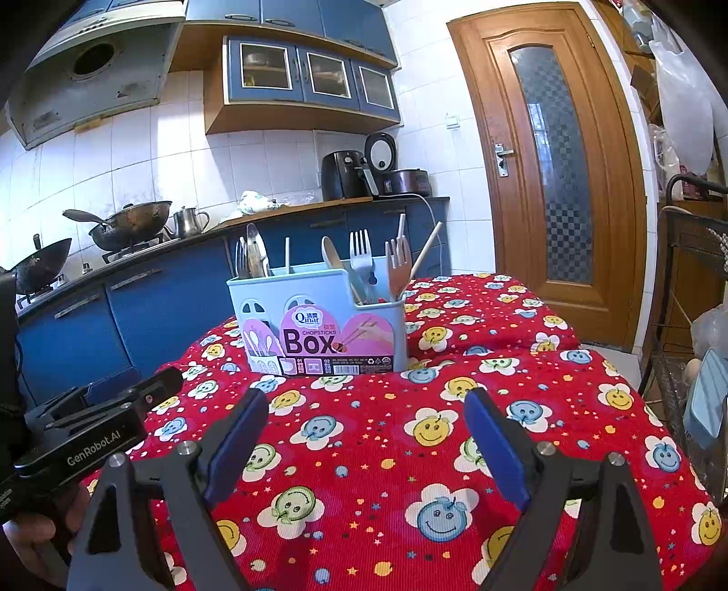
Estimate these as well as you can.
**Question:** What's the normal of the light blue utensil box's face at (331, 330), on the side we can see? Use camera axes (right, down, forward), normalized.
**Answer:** x=-0.08, y=0.25, z=-0.96

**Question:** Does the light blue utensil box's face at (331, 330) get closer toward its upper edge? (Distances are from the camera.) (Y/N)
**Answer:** Y

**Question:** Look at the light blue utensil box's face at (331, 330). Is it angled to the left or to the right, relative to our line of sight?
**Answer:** to the left

